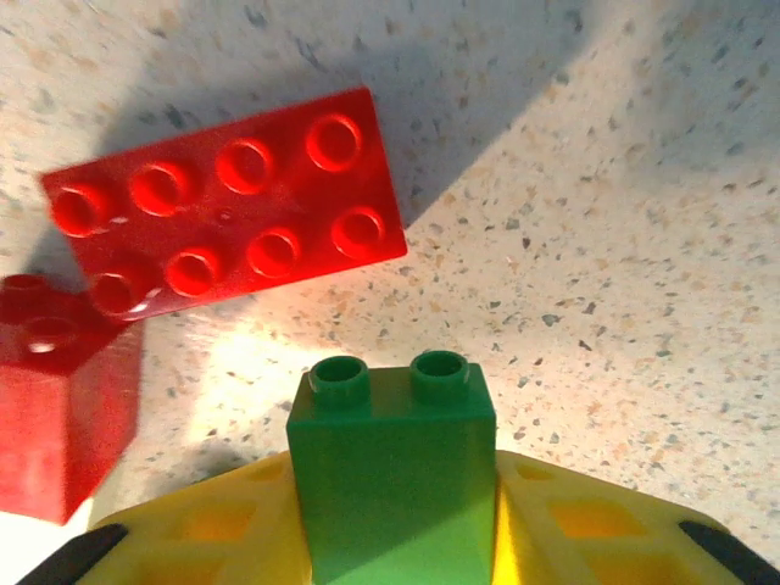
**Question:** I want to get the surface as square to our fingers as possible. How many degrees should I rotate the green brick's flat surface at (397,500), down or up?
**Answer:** turn it 7 deg down

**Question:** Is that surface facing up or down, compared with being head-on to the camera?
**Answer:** down

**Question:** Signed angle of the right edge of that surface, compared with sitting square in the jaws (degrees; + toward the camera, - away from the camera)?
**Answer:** -1

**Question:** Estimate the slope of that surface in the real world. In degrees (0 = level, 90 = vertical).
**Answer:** 2 deg

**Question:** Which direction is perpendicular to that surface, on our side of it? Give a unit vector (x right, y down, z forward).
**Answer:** x=0.01, y=0.31, z=-0.95

